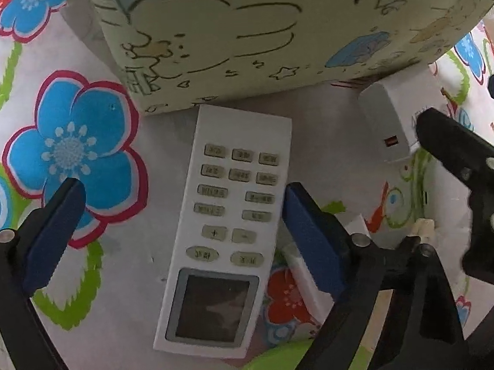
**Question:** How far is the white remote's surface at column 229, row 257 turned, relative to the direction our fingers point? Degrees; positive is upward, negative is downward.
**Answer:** 33

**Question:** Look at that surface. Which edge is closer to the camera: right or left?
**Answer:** the left edge

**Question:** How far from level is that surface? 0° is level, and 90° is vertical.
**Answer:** 0 degrees

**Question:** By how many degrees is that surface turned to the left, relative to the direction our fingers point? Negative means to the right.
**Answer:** 3

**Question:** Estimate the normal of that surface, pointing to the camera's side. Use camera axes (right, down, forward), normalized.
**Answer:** [0.20, -0.03, -0.98]

